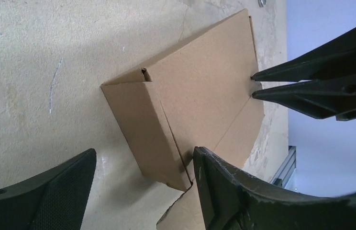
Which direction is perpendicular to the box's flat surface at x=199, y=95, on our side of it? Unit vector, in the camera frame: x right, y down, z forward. [0.78, 0.00, -0.63]
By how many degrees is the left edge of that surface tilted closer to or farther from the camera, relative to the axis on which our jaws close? closer to the camera by 45°
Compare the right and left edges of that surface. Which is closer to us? the left edge
